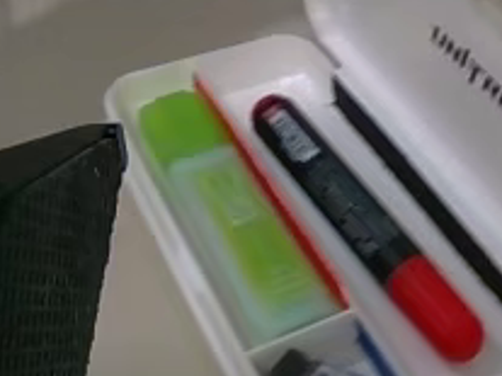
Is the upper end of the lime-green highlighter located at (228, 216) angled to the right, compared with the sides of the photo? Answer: No.
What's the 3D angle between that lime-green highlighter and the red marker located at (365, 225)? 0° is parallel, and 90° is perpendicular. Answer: 6°.
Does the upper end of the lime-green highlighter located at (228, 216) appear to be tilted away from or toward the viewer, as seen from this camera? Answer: Away from the viewer.
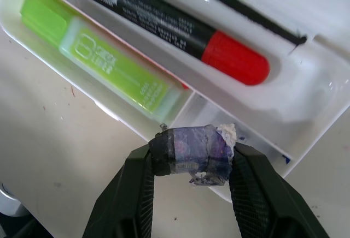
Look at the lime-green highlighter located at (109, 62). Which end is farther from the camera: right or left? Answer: The left end.
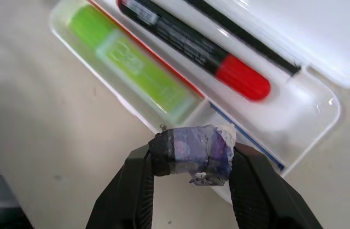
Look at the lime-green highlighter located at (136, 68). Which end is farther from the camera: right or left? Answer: The left end.
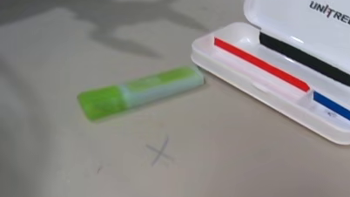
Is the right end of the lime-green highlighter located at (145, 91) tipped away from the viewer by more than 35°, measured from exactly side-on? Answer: No.
